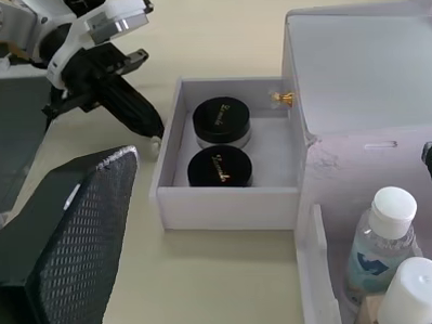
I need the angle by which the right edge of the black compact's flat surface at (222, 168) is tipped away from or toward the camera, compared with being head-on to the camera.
toward the camera by 7°
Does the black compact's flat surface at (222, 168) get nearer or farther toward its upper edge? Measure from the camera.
farther
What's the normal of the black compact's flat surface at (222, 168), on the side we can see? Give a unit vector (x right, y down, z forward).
[-0.11, -0.60, -0.79]
